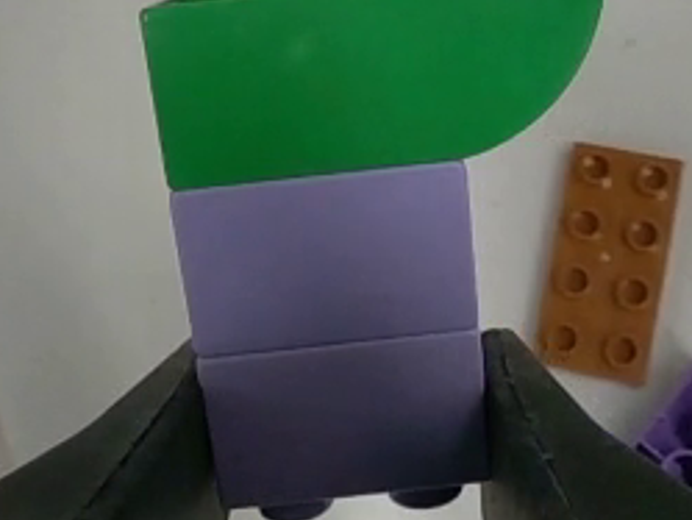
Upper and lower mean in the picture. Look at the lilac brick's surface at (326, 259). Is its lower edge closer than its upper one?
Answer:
no
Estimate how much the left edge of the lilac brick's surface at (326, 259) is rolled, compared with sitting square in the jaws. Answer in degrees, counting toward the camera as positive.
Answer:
0
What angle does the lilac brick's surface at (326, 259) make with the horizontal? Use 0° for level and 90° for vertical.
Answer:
34 degrees
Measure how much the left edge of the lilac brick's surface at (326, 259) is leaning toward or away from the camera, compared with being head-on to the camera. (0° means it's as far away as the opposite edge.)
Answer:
4 degrees away from the camera
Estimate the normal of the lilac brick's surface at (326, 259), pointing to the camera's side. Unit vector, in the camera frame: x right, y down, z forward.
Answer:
[-0.04, 0.38, -0.92]
